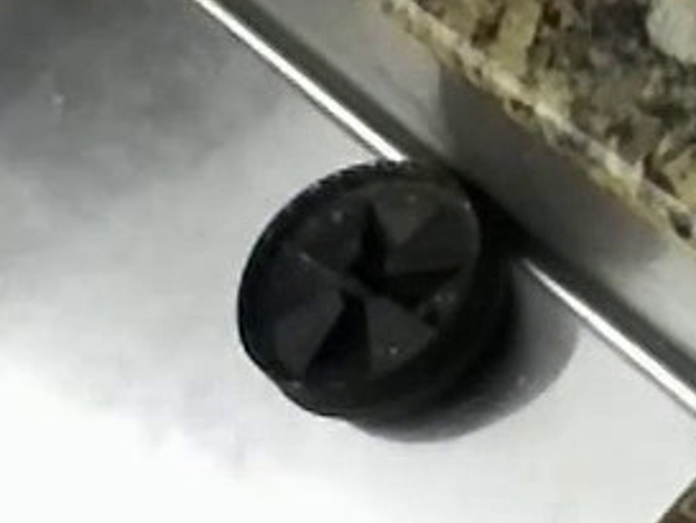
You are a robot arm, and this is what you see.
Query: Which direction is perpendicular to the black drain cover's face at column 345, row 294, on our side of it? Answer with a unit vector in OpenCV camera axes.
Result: [-0.41, -0.47, -0.78]
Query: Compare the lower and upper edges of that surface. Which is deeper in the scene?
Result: the upper edge
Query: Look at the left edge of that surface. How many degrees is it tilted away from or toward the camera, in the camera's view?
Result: away from the camera by 28 deg
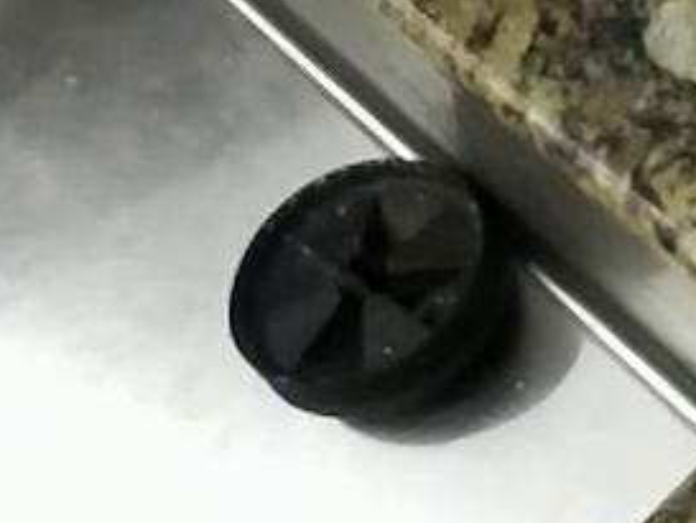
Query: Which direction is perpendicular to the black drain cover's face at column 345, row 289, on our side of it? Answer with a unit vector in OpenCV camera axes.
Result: [-0.43, -0.47, -0.77]
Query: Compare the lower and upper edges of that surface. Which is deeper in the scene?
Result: the upper edge
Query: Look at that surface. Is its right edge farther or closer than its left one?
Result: closer
